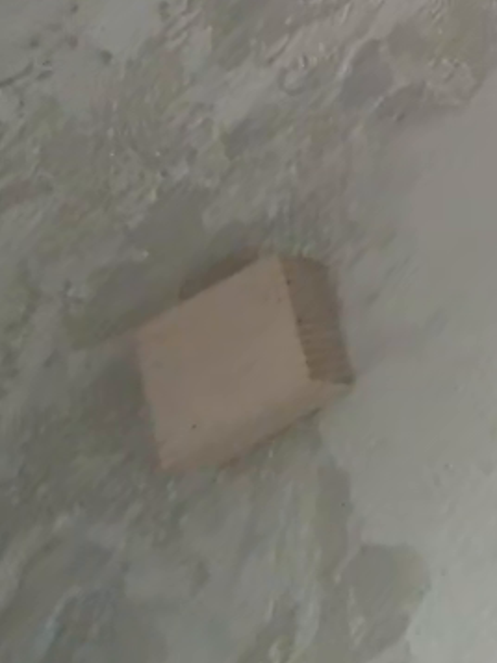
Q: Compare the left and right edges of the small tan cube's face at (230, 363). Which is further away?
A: Left.
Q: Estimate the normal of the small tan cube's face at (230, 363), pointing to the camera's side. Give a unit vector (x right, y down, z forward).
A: [-0.47, -0.13, -0.87]
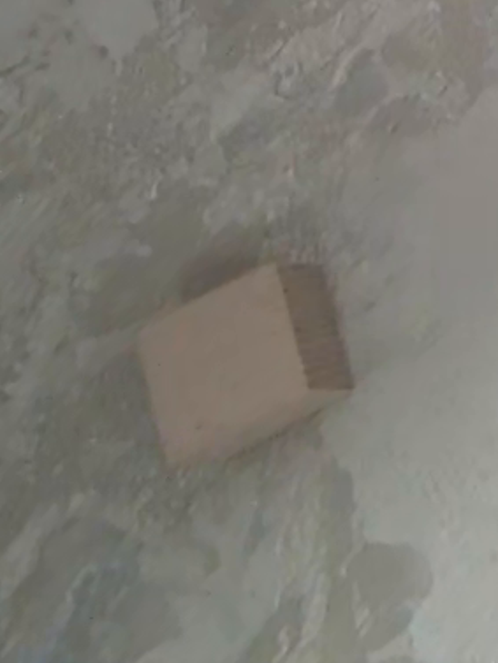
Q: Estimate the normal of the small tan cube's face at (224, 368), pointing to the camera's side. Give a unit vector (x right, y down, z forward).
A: [-0.49, -0.07, -0.87]
